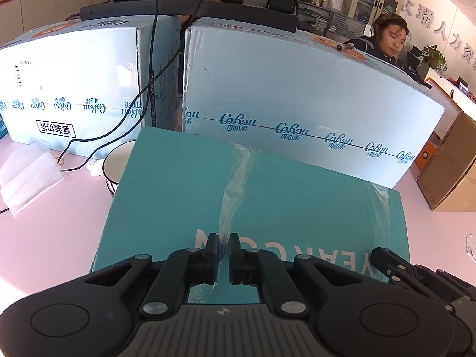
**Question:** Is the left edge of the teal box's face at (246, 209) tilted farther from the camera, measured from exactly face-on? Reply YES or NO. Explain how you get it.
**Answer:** Normal (right, down, forward): x=0.24, y=-0.50, z=-0.83
Result: NO

